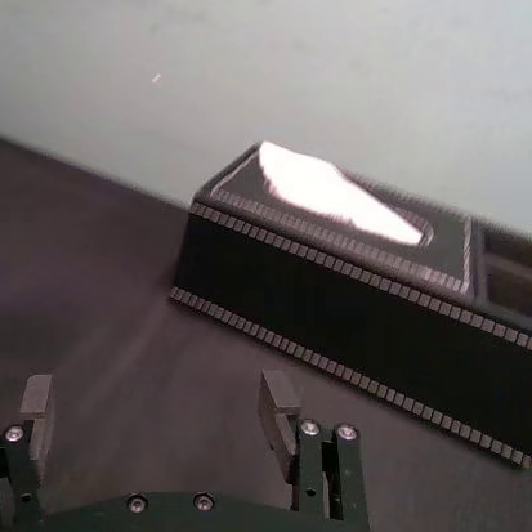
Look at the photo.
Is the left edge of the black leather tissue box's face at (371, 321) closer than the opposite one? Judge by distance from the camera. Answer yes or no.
no

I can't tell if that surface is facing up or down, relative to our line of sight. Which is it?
down

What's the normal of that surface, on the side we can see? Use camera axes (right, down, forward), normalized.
x=-0.31, y=0.47, z=-0.83

